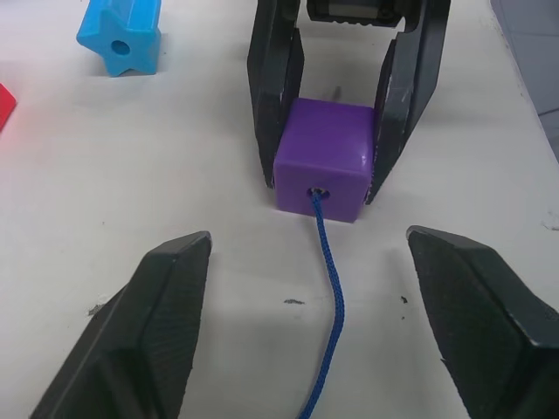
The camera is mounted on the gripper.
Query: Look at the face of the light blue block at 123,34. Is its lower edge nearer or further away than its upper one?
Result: Further away.
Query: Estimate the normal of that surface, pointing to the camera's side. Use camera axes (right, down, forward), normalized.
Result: x=0.02, y=0.86, z=-0.51
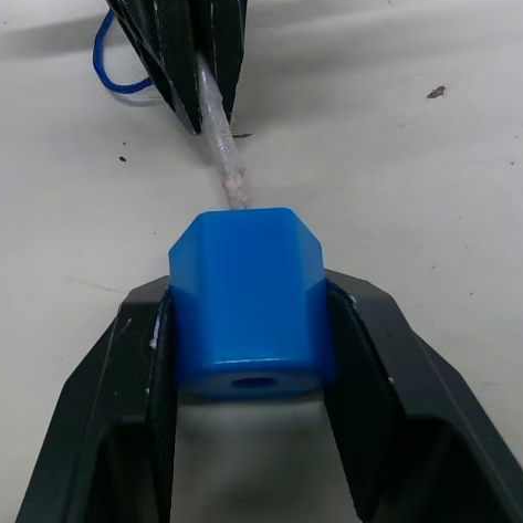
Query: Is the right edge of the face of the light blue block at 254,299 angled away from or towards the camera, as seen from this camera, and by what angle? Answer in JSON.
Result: {"direction": "away", "degrees": 8}
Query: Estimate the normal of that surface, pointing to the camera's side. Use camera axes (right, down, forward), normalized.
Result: x=0.14, y=-0.39, z=-0.91
